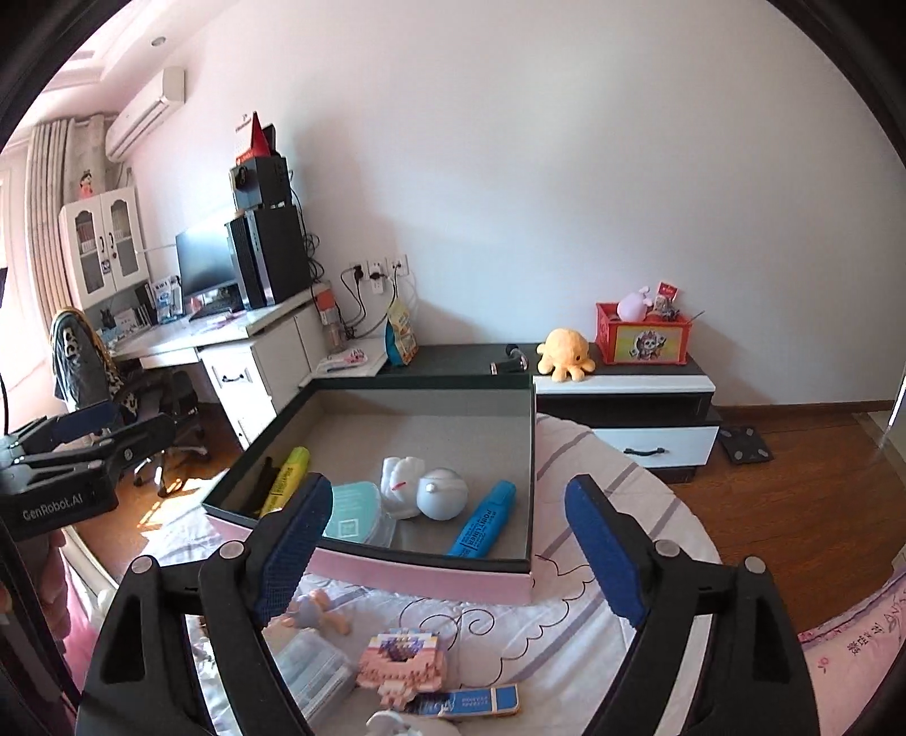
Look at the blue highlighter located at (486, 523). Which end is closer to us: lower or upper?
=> Lower
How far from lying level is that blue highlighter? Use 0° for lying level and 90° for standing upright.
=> 3 degrees
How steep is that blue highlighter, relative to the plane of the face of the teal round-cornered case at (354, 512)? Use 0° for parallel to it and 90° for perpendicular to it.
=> 2 degrees
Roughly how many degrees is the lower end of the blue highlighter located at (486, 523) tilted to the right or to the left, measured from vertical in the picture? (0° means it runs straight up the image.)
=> Left by 33 degrees
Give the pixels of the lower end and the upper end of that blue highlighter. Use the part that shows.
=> (459, 563) and (511, 482)
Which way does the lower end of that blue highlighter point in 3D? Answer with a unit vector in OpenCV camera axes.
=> [-0.52, 0.49, -0.70]
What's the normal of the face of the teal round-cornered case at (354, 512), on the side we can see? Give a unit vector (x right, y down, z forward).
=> [-0.07, -0.87, -0.49]
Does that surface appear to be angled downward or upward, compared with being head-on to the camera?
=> Up
